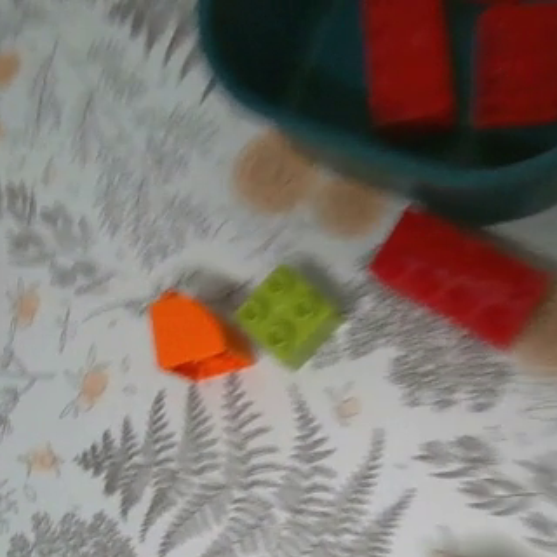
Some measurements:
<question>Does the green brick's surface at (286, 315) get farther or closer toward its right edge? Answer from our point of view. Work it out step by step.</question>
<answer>Normal (right, down, forward): x=-0.31, y=-0.28, z=-0.91
Result: Closer</answer>
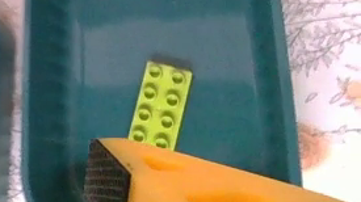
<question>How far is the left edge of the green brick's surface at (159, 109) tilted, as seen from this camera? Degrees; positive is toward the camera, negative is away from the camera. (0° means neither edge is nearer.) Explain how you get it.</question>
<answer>Normal (right, down, forward): x=-0.13, y=-0.03, z=-0.99
Result: -9</answer>
